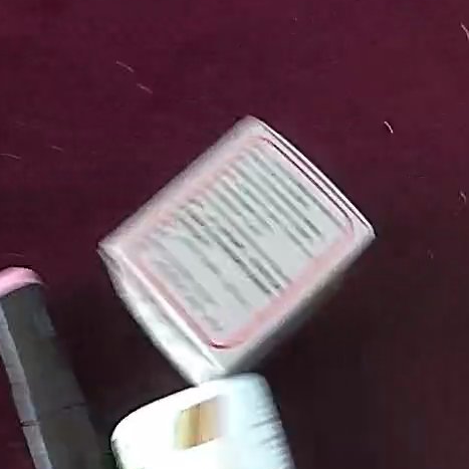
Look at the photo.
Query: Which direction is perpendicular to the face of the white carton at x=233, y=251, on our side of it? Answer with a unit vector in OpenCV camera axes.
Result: [0.07, -0.36, -0.93]
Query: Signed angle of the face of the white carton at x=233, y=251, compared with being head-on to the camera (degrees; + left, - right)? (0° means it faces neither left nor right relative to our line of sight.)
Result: -4
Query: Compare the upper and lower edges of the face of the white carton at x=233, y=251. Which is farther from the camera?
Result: The upper edge.
